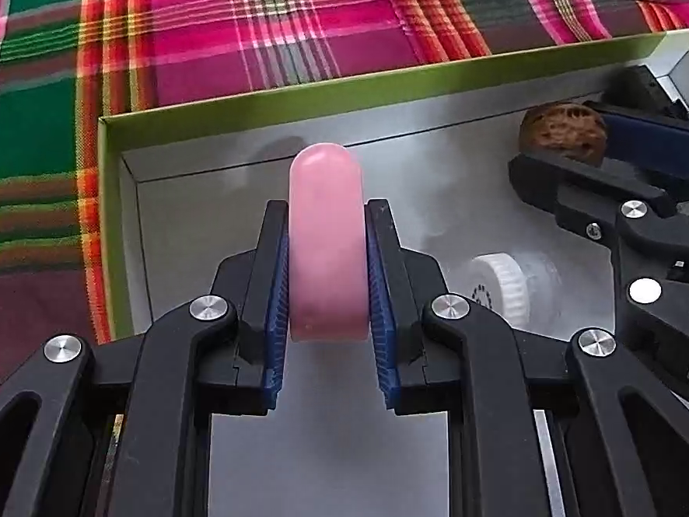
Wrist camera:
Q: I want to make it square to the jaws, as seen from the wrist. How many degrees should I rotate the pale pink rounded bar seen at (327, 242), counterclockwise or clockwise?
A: turn it 1° CW
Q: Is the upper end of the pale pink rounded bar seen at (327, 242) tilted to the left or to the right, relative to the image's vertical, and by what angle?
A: 1° left
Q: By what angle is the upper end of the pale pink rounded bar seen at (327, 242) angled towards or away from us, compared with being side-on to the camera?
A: 7° away
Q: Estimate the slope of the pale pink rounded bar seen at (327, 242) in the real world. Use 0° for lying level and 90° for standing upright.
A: 11°
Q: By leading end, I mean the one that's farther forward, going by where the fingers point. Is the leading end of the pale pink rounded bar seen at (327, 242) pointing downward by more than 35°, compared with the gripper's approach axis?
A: nope
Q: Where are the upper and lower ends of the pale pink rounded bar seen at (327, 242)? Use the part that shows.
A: (326, 143) and (329, 341)
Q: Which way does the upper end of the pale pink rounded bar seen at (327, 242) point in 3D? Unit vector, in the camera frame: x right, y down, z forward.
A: (-0.02, -1.00, 0.09)
